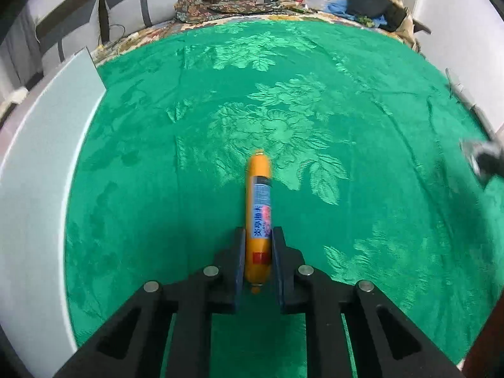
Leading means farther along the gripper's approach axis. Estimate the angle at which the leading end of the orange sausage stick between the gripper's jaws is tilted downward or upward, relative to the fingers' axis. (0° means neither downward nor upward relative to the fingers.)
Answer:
51° upward.
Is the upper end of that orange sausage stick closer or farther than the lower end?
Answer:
Farther.
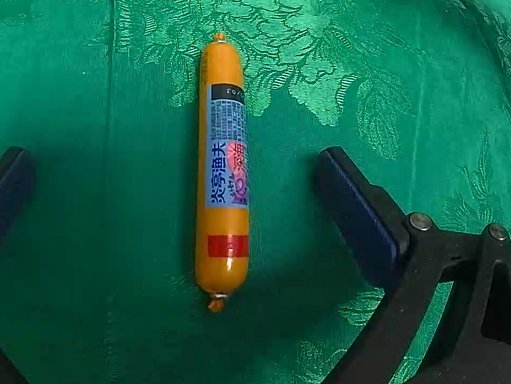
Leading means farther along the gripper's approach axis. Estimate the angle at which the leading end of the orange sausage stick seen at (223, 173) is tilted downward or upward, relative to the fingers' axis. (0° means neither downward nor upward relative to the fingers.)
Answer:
40° upward.
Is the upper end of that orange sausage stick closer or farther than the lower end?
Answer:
Farther.
